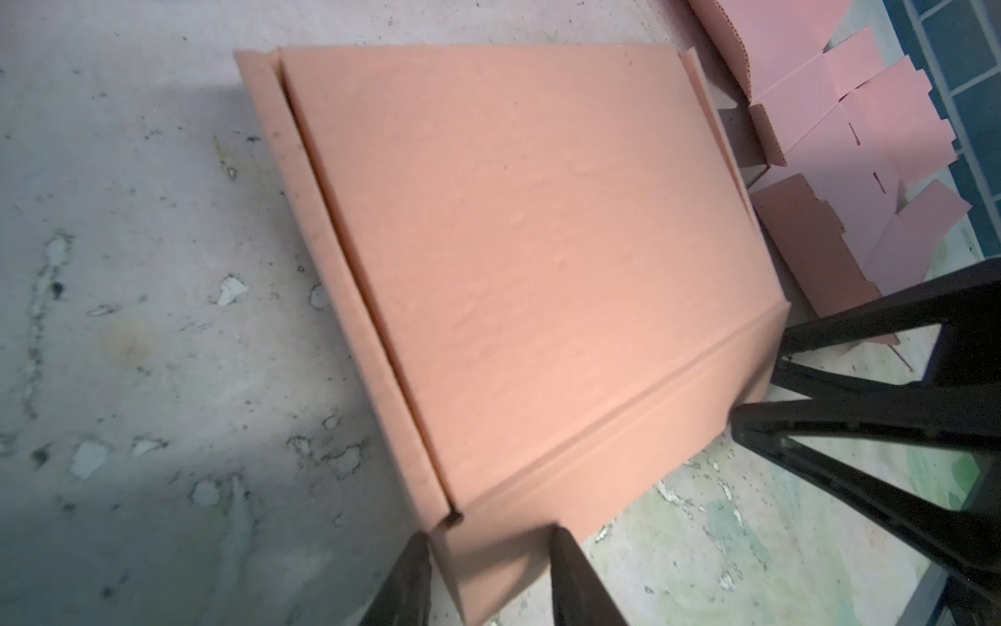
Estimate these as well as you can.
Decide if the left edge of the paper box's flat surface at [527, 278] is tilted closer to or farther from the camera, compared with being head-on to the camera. Closer.
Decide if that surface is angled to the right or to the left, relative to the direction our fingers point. Right.
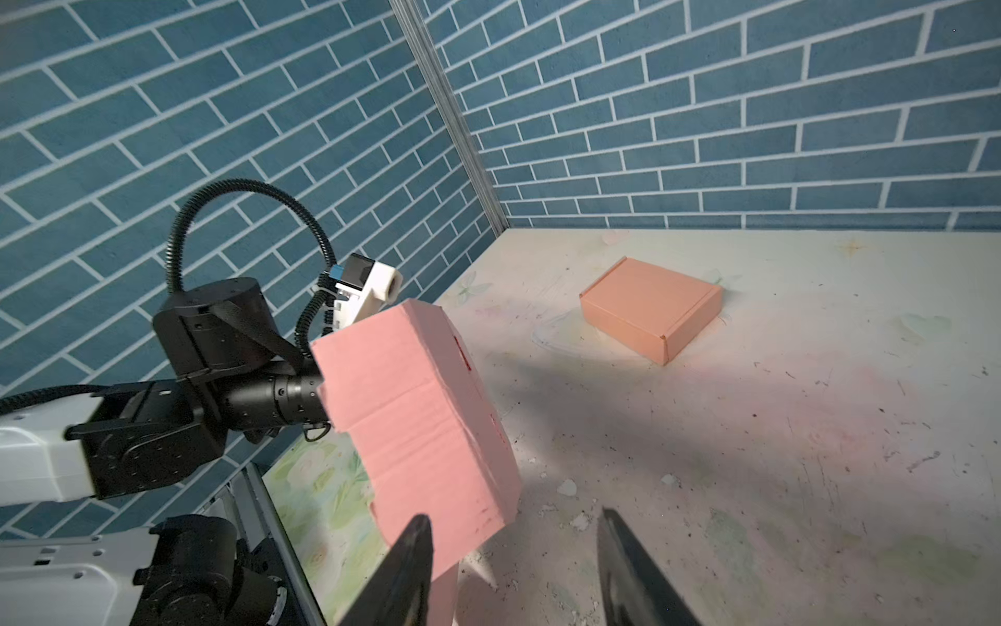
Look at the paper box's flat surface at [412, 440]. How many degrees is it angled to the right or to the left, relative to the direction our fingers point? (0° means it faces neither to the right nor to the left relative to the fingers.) Right by 15°.
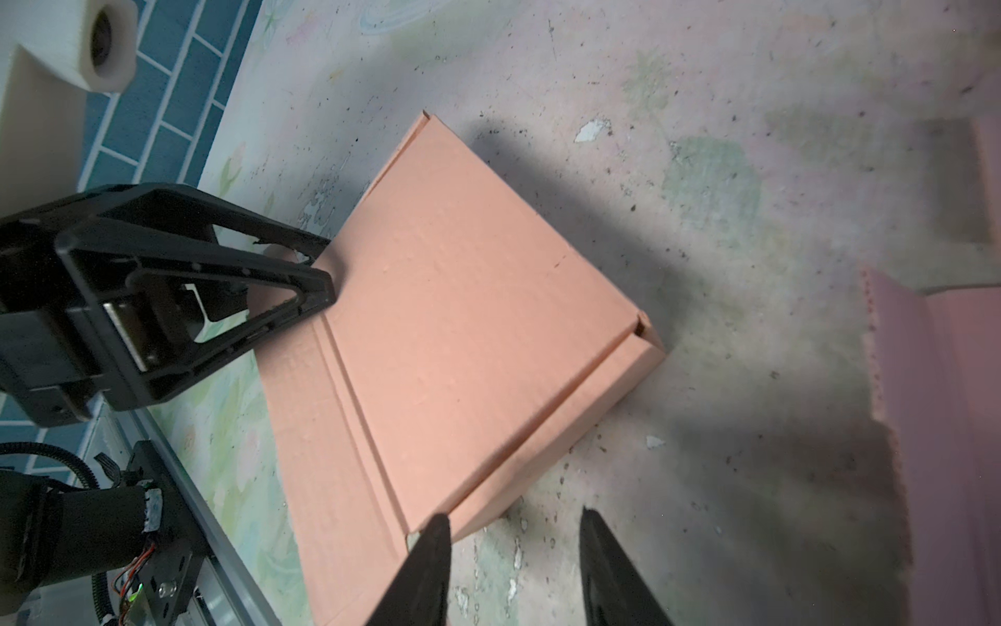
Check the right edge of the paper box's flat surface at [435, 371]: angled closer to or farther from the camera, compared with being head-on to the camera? Closer.
